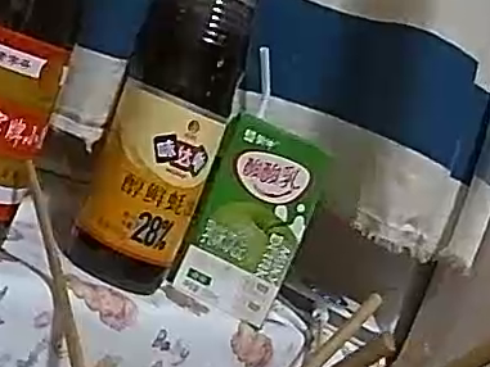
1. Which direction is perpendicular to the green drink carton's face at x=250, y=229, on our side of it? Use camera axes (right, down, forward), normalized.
[0.01, 0.05, -1.00]
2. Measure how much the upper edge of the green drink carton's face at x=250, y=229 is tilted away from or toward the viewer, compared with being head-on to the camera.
6 degrees toward the viewer
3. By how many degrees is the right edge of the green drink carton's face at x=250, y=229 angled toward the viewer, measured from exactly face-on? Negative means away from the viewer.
-1
